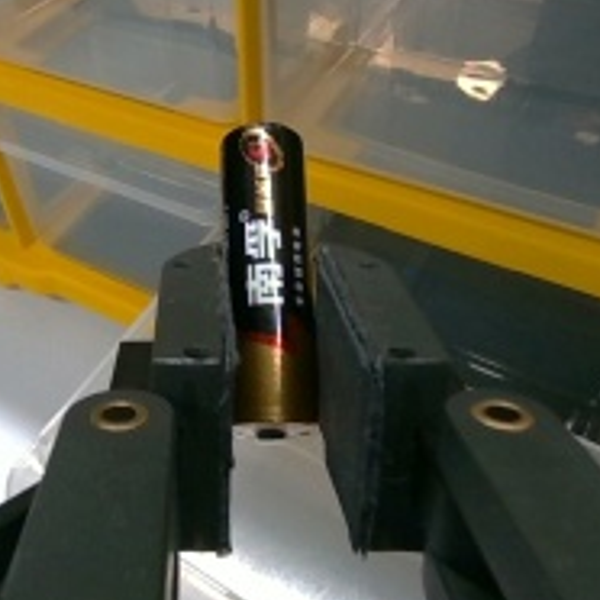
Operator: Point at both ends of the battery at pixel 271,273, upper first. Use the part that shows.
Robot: 260,125 and 281,422
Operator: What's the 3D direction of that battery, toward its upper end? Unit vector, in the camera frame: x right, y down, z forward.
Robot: (-0.08, -0.94, 0.33)
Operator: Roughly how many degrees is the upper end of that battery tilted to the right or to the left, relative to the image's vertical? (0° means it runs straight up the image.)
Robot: 4 degrees left
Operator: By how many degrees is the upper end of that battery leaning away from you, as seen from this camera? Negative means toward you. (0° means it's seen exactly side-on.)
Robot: 22
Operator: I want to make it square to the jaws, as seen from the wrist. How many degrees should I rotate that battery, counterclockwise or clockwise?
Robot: turn it 3 degrees CW
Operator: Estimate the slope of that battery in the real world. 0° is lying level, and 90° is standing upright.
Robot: 22 degrees
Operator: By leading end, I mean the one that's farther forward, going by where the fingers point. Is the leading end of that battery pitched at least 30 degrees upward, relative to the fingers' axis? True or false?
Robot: true
